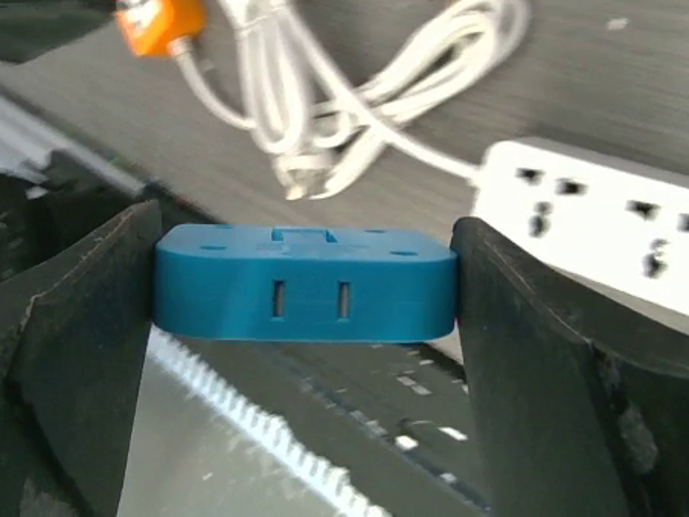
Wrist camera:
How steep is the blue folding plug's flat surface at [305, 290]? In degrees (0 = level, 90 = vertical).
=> 39 degrees
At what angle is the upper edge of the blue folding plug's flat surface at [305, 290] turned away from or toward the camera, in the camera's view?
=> toward by 16 degrees
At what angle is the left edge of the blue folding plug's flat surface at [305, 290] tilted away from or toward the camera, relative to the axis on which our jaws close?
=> away by 1 degree
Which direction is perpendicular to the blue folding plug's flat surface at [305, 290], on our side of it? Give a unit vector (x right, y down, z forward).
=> [0.03, 0.23, -0.97]
